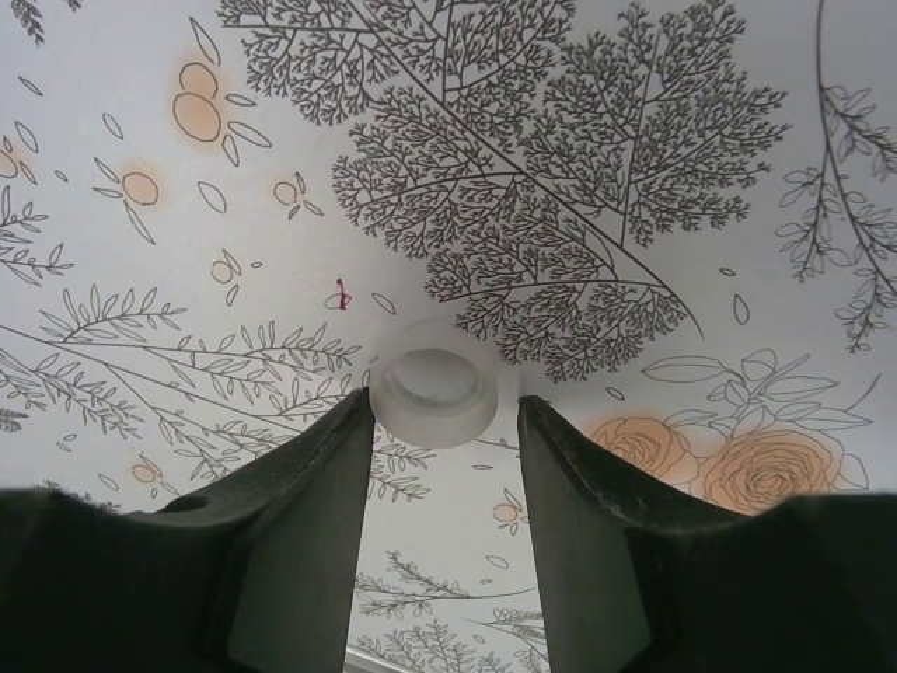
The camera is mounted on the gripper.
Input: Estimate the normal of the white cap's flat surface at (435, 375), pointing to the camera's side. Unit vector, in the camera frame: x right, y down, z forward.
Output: [-0.08, 0.46, -0.88]
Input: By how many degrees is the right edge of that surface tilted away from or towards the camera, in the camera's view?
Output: 7 degrees towards
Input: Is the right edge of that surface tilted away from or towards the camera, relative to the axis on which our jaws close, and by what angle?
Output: 4 degrees towards
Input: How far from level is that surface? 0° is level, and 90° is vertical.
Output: 2 degrees
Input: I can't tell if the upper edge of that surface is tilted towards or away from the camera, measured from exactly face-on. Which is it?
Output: towards
